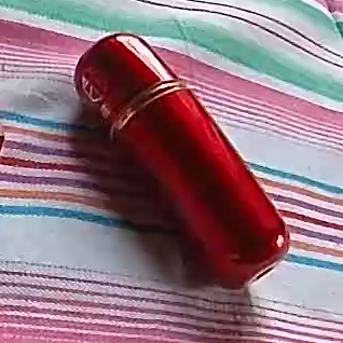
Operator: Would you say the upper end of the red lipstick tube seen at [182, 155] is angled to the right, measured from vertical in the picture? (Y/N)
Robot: N
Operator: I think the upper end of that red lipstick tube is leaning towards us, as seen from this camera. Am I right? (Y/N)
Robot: N
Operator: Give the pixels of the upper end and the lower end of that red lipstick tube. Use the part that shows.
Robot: [92, 44] and [261, 275]
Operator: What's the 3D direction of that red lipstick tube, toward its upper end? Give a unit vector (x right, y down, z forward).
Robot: (-0.57, -0.79, 0.21)
